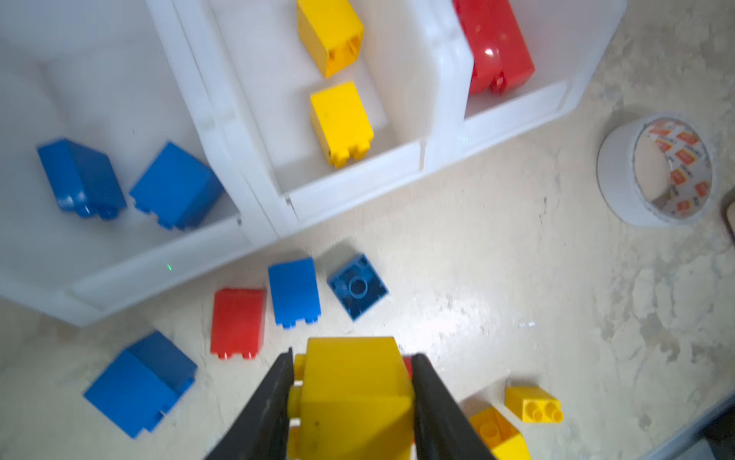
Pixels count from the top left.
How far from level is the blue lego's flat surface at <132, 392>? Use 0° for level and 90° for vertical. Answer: 1°.
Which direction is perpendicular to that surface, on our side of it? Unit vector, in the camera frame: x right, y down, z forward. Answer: [0.17, -0.03, -0.99]
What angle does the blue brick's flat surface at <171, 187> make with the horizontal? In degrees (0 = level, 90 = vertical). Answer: 1°.
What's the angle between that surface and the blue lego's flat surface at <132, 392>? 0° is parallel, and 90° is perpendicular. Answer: 0°.
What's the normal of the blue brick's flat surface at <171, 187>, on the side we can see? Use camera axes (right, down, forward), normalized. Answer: [0.17, -0.03, -0.99]
